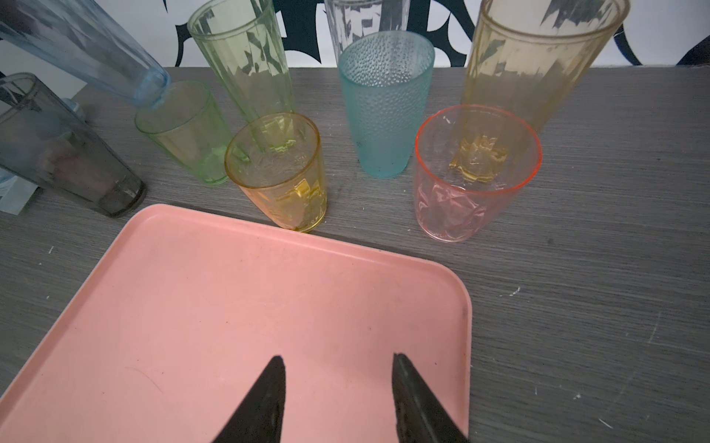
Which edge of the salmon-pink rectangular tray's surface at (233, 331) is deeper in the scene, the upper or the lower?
upper
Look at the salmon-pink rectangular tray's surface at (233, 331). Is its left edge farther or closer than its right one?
farther
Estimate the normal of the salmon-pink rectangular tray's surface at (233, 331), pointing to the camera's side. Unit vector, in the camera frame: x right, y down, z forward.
x=-0.10, y=-0.50, z=-0.86
